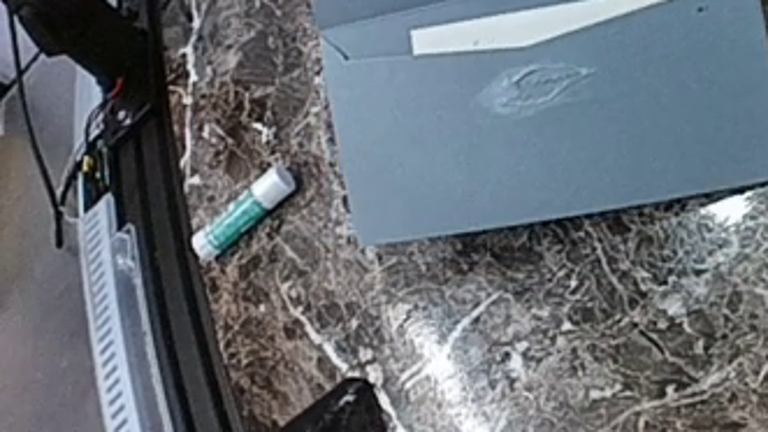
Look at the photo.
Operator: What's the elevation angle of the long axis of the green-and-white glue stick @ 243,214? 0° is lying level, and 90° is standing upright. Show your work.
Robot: Ends: right 289,174; left 198,255
Axis, left to right (right, down, forward): (0.74, -0.61, -0.28)
Up: (-0.60, -0.40, -0.69)
Result: 0°
